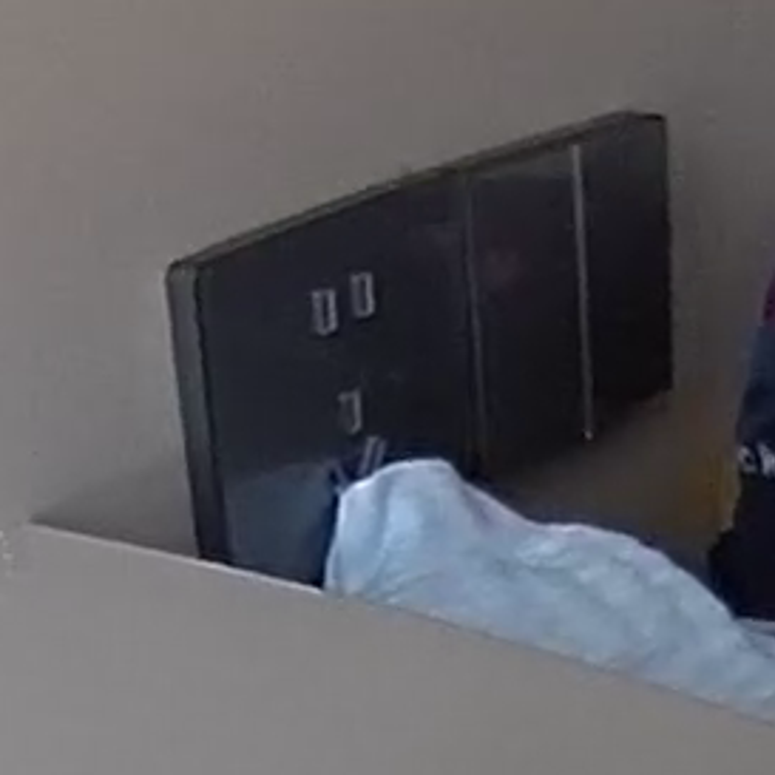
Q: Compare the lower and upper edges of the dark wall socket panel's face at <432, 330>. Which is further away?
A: the lower edge
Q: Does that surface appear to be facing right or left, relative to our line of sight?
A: right
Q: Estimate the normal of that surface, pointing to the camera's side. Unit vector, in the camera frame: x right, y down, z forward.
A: (0.77, 0.13, -0.63)
